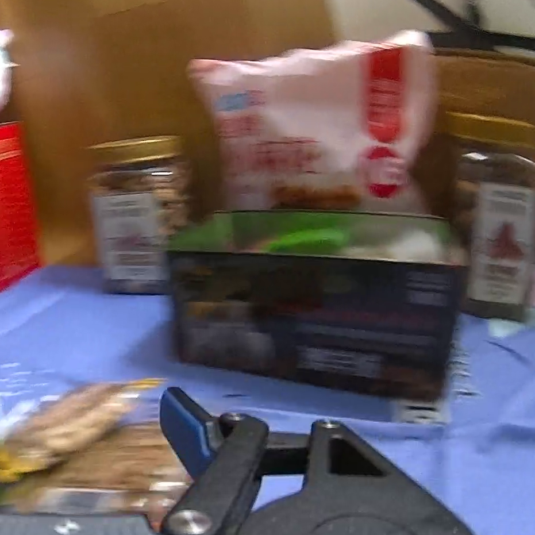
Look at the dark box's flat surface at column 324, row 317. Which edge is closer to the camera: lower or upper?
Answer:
The upper edge.
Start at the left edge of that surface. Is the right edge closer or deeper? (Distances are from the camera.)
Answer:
Closer.
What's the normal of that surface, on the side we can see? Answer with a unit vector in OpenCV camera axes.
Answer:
x=-0.27, y=0.31, z=-0.91
